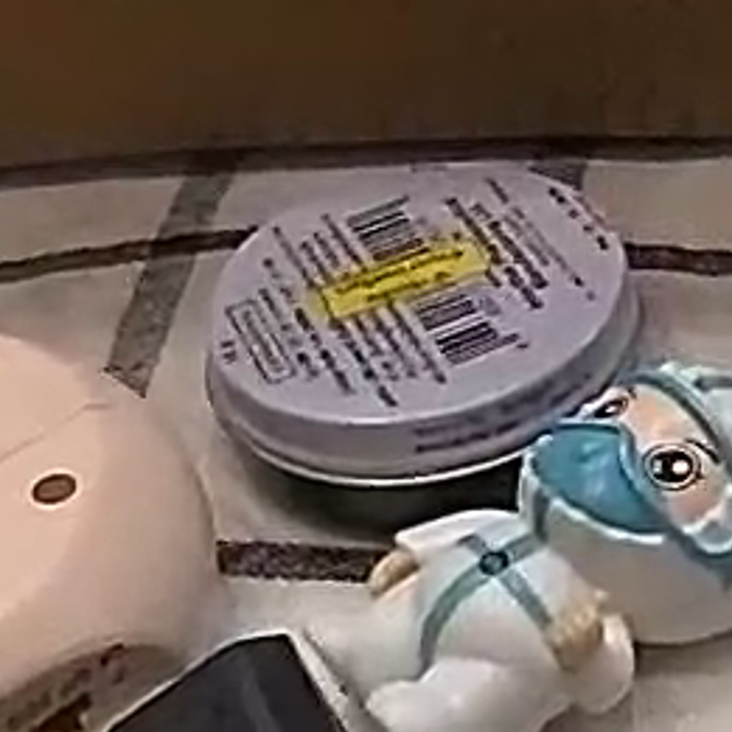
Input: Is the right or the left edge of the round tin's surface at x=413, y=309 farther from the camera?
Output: Left
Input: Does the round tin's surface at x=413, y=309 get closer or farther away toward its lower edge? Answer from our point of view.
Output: Closer
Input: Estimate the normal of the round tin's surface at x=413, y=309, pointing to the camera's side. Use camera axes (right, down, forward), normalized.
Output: [-0.18, -0.75, -0.63]
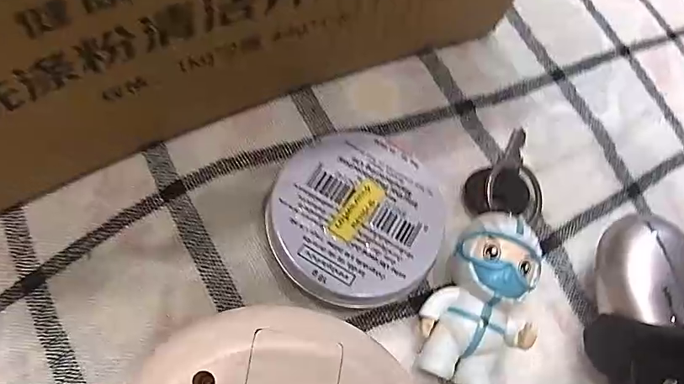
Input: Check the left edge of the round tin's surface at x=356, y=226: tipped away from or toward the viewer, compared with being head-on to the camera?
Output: Toward
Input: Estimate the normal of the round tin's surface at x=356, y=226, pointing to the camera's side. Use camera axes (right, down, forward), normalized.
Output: [0.16, -0.39, -0.91]
